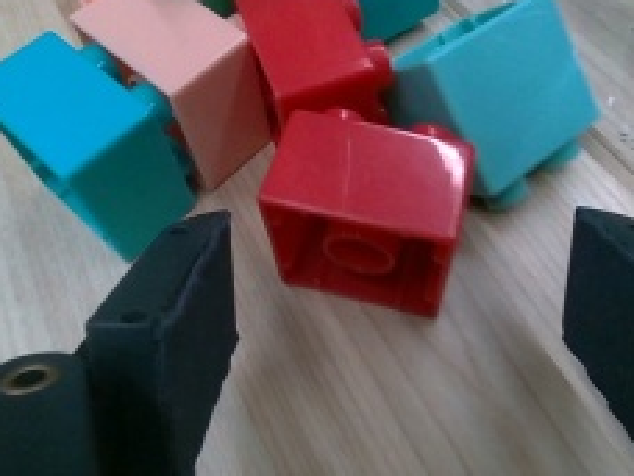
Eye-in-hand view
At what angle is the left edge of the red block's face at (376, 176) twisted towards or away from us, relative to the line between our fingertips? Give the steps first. Normal (right, down, forward): [-0.08, -0.45, -0.89]
Line between the fingertips: [1.00, 0.01, -0.05]
Result: Away from us by 2°.
